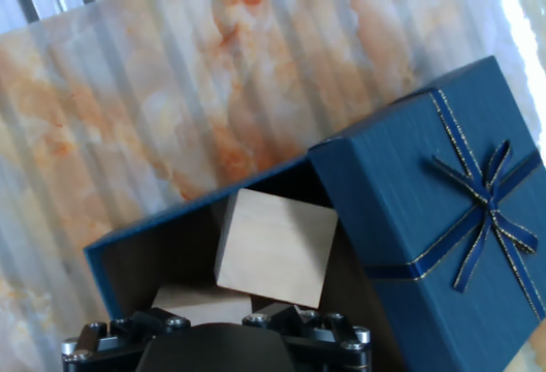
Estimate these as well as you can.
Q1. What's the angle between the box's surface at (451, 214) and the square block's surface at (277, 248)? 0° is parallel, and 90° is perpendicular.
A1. 27°

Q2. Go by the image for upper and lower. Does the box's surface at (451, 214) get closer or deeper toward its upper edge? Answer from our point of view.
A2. deeper

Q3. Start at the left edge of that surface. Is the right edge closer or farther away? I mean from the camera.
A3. farther away

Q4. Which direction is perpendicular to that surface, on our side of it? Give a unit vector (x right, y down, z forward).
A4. x=0.54, y=-0.19, z=-0.82

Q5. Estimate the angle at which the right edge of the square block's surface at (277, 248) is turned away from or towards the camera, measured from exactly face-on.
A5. away from the camera by 9°

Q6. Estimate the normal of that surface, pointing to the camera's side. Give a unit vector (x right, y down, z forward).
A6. x=0.14, y=0.01, z=-0.99

